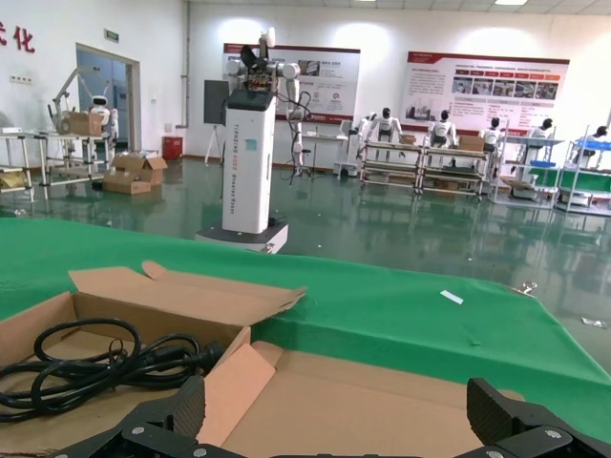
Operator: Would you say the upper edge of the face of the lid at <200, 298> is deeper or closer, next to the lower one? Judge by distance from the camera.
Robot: Deeper.
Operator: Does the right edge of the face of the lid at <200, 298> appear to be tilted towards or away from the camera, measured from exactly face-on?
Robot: Away from the camera.
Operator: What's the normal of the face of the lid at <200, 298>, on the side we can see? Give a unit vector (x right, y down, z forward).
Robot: x=0.13, y=-0.99, z=-0.02
